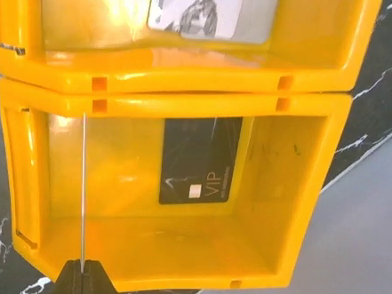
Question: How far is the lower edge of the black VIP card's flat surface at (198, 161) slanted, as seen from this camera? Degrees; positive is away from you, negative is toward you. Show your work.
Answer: Normal (right, down, forward): x=0.26, y=0.34, z=-0.91
Result: 22

